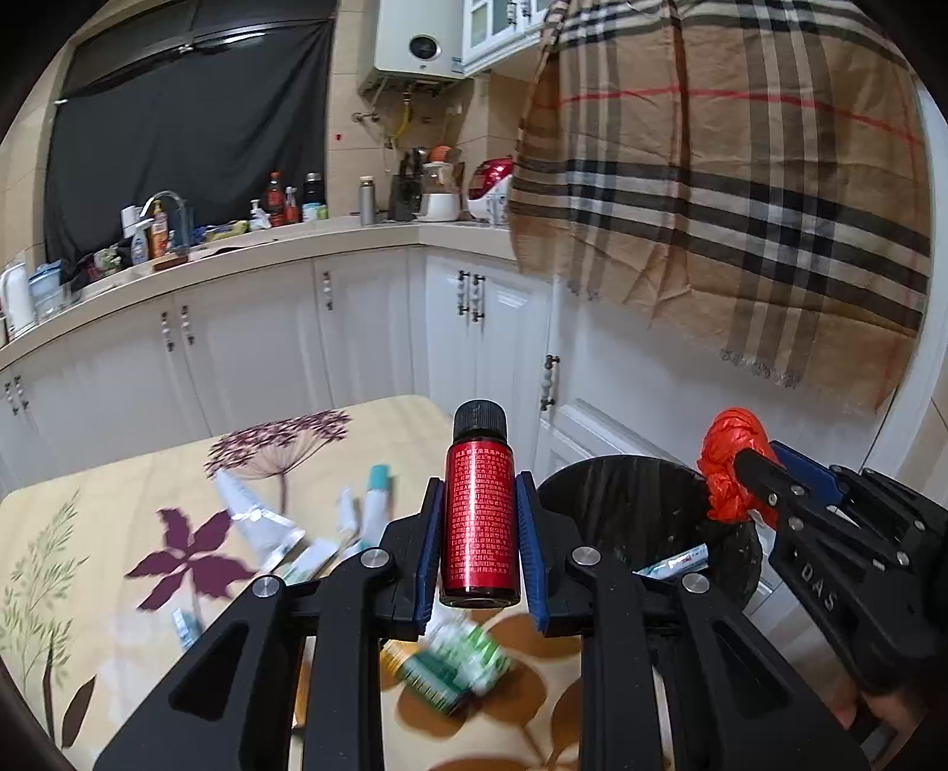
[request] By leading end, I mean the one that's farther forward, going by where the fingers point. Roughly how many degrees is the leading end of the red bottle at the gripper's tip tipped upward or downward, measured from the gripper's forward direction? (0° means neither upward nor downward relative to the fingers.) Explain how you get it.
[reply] Ends: upper (478, 400); lower (479, 607)
Axis, lower to upper (right, down, forward): x=0.01, y=-0.70, z=0.71
Fingers: x=0.00, y=-0.23, z=0.97
Result: Upward by 31°
